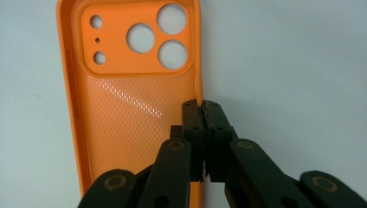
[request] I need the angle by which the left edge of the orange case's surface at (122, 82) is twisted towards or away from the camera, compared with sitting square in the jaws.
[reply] Away by 4 degrees
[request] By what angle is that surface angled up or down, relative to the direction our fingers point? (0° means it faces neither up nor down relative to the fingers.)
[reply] Up by 10 degrees
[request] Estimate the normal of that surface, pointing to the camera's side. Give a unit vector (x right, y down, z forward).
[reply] (-0.06, 0.13, -0.99)
